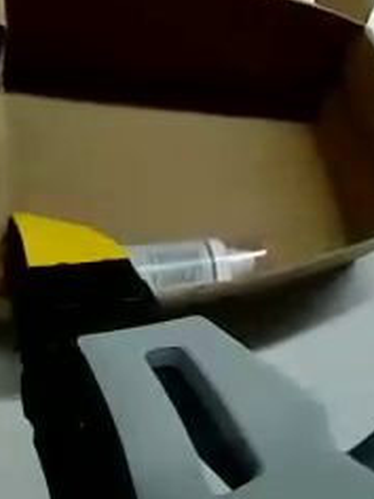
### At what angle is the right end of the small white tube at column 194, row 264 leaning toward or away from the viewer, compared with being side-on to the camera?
42° away.

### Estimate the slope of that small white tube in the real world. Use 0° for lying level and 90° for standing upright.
4°.

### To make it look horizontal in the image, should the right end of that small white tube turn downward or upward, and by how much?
Turn it 2° down.

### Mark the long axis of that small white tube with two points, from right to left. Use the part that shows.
column 264, row 259 and column 124, row 265

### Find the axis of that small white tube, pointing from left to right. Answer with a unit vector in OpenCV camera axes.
x=0.77, y=0.03, z=0.64

